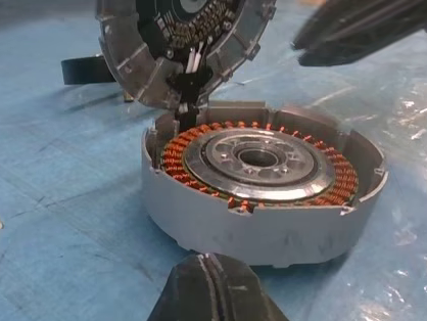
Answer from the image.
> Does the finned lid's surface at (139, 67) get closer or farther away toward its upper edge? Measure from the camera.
Closer.
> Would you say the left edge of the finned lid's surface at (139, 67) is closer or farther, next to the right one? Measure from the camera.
Closer.
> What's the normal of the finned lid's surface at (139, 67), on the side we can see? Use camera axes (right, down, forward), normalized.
x=0.71, y=0.32, z=-0.63
